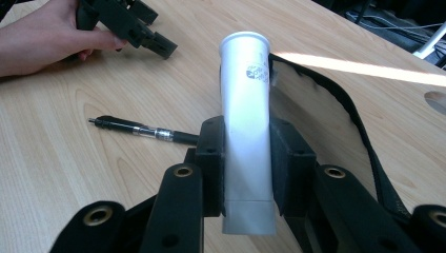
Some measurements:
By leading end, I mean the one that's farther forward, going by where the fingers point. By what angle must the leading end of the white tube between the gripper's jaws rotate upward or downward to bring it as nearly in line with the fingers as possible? turn it 55 degrees down
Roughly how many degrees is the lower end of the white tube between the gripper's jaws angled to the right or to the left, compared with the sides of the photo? 3 degrees right
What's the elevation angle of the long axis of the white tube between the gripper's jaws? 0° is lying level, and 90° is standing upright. 20 degrees
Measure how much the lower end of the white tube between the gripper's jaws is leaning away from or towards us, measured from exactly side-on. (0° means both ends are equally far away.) 18 degrees towards
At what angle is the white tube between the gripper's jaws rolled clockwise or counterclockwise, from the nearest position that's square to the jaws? 2 degrees CCW
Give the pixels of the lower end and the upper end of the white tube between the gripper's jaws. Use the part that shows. <251, 234> and <241, 31>
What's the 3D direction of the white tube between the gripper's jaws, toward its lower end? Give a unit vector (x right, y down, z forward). (0.02, 0.96, -0.29)
